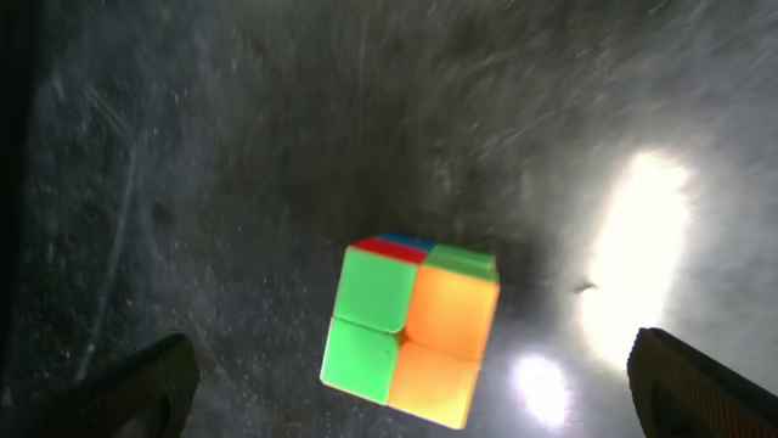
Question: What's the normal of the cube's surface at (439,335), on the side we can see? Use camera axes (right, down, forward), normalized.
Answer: (-0.21, 0.06, -0.98)

